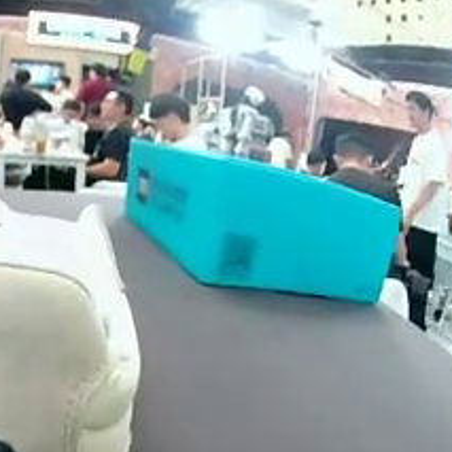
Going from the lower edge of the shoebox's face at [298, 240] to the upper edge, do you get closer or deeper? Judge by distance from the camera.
closer
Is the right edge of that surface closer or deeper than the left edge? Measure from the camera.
deeper
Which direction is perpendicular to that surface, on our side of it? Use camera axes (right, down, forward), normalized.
[0.44, 0.23, -0.87]
